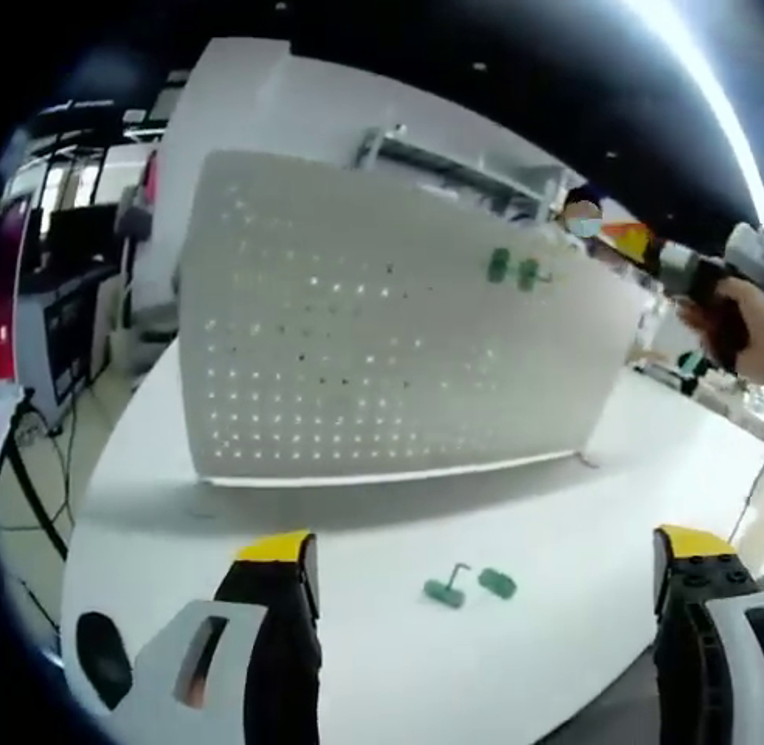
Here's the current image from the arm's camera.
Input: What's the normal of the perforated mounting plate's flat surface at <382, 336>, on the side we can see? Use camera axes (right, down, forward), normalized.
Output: [0.28, 0.41, -0.87]
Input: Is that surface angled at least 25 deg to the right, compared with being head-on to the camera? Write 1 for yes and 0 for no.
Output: 0
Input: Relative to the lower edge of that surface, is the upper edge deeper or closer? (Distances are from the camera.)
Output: Closer.
